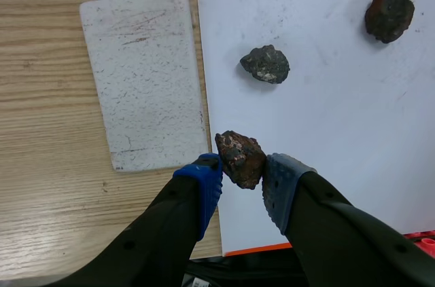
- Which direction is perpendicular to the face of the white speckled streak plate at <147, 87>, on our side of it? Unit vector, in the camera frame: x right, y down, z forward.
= x=0.06, y=0.15, z=-0.99
